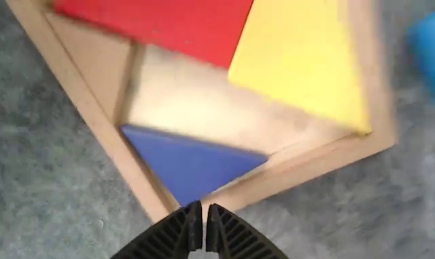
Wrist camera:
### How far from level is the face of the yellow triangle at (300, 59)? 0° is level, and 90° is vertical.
0 degrees.

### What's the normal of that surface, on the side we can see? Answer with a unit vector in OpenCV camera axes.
(-0.01, 0.32, -0.95)

